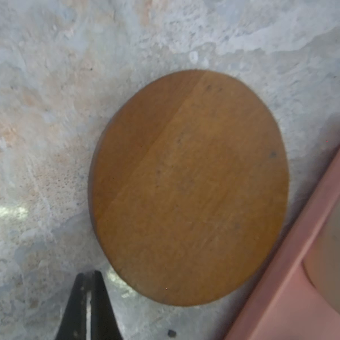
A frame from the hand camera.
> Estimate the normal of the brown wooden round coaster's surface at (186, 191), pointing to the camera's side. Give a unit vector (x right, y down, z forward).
x=0.55, y=0.04, z=-0.83
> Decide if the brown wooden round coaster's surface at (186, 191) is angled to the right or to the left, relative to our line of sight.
to the right
